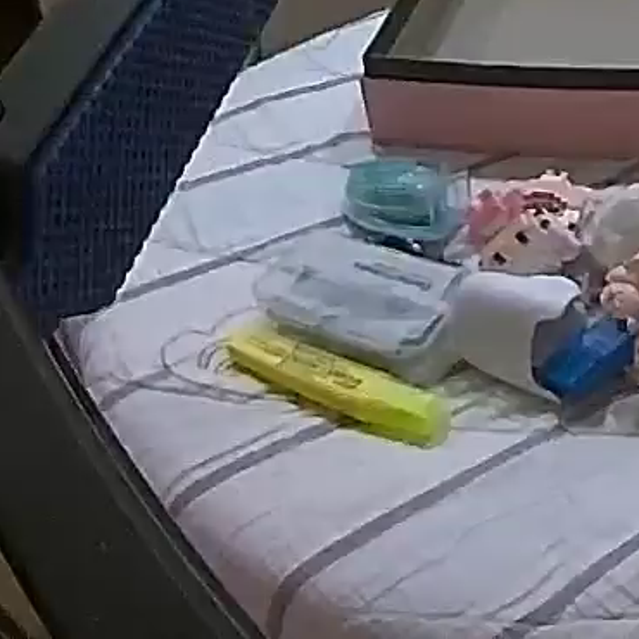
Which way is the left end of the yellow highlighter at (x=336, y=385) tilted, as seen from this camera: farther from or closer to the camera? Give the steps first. Ends: left (x=225, y=336); right (x=449, y=426)
Axis, right to left (right, down, forward): (-0.80, -0.30, 0.52)
Result: farther
